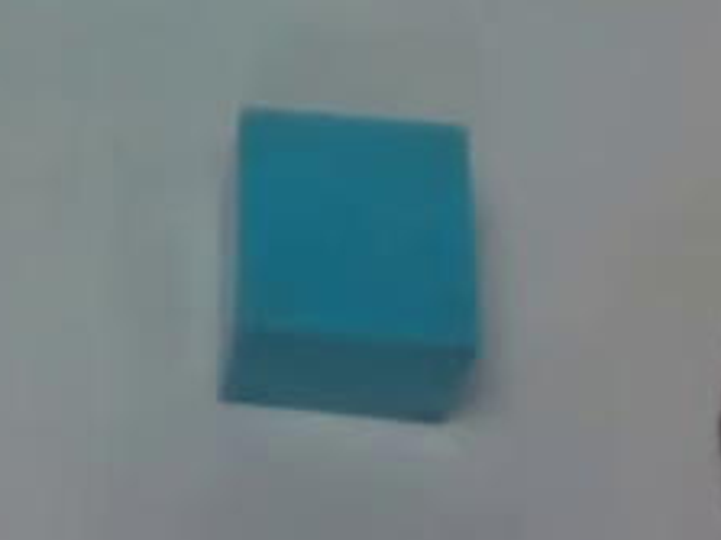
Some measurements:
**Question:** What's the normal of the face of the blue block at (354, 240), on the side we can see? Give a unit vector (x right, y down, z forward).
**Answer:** [0.12, -0.41, -0.90]

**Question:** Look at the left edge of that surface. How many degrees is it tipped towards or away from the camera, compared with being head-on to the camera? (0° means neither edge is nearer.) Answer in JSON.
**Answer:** {"direction": "towards", "degrees": 8}

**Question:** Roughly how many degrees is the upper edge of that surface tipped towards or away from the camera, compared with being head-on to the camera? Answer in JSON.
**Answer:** {"direction": "away", "degrees": 25}

